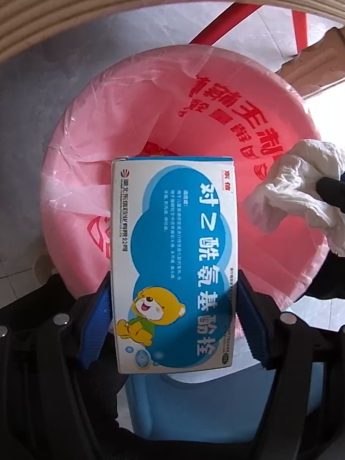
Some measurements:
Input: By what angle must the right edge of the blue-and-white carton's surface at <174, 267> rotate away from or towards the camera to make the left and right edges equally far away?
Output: turn it towards the camera by 7 degrees
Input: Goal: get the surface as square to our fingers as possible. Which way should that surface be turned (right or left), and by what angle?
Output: turn it left by 7 degrees
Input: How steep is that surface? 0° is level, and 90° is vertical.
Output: 11 degrees
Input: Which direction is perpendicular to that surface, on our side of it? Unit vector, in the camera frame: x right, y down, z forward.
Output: x=0.10, y=-0.02, z=-0.99
